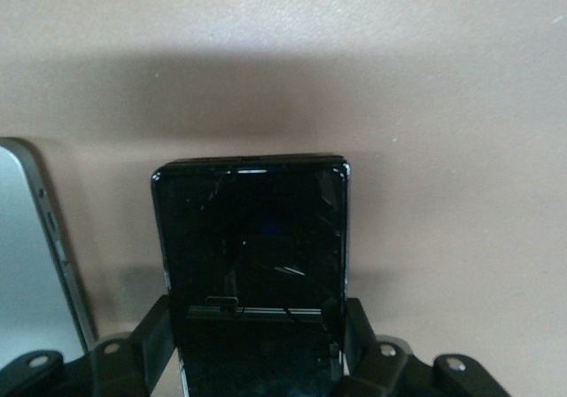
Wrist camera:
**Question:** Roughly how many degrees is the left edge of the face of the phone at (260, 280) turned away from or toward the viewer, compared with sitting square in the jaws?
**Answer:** 1° away

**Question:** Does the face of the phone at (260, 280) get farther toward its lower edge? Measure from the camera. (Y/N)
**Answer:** Y

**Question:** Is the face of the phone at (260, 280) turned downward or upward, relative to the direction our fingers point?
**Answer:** down

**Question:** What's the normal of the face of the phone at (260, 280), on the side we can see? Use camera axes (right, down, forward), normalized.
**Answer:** [-0.02, 0.31, -0.95]

